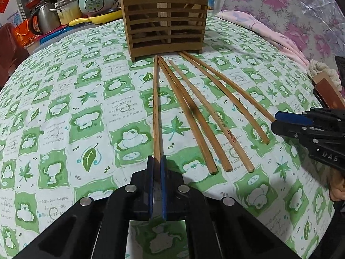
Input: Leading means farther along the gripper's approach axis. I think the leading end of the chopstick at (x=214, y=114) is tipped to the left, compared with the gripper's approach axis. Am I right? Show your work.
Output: Ends: upper (x=169, y=60); lower (x=252, y=172)
Axis, lower to upper (right, down, forward): x=-0.42, y=-0.77, z=0.48
Fingers: x=-0.11, y=-0.30, z=0.95
Result: Yes
